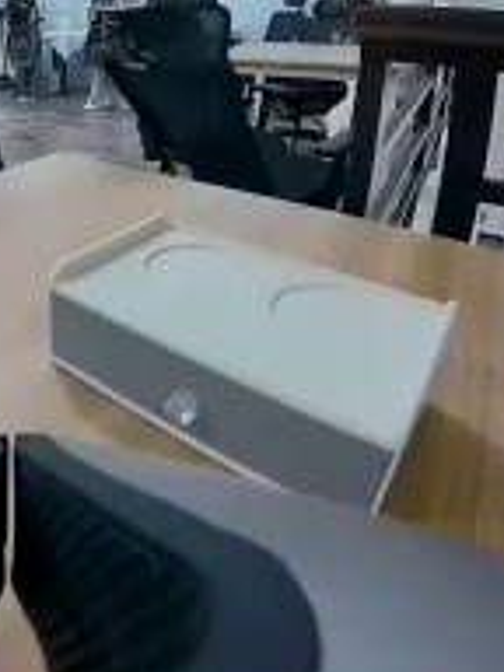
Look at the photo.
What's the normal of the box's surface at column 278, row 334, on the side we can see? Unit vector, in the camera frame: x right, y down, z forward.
[0.11, -0.80, -0.59]

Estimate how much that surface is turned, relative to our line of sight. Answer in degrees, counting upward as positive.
54

